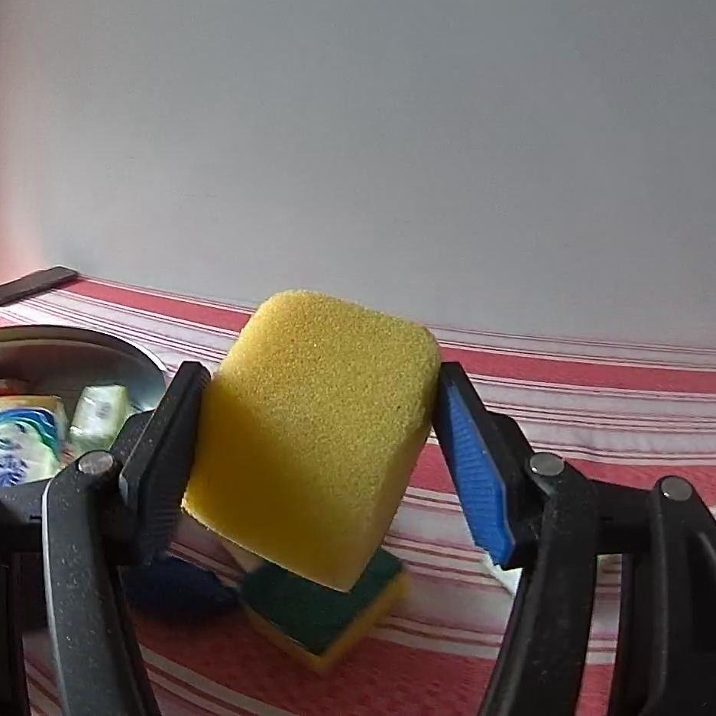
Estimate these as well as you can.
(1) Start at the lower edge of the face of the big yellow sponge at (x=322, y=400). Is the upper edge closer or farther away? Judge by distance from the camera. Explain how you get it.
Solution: Normal (right, down, forward): (0.02, -0.42, -0.91)
Result: Farther away
